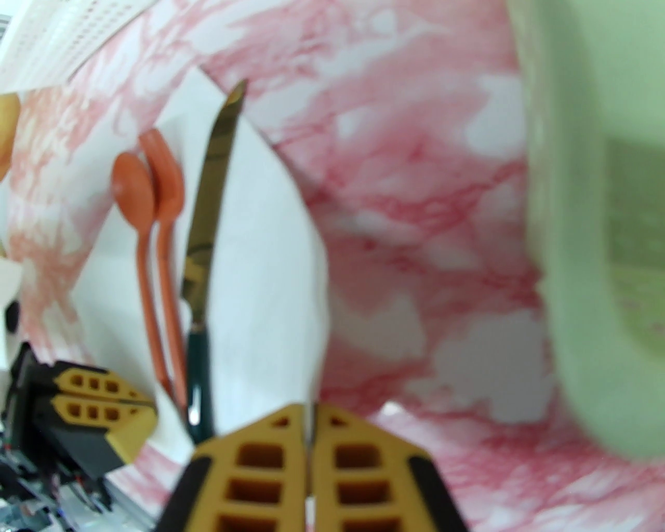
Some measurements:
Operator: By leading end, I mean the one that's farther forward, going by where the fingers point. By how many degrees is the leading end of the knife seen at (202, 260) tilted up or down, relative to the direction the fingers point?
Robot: 66 degrees up
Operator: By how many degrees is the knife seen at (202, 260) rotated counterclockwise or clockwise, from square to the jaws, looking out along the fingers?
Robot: 8 degrees clockwise
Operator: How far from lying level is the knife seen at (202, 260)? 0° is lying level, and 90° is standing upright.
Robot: 2 degrees
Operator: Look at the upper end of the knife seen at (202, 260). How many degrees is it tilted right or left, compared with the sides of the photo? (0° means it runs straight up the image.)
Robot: 5 degrees right
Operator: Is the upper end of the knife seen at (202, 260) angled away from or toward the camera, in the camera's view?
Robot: toward
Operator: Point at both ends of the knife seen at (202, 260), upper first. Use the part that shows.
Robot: (231, 78) and (197, 443)
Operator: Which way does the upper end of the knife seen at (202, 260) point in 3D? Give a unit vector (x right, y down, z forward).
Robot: [0.13, -0.99, -0.08]
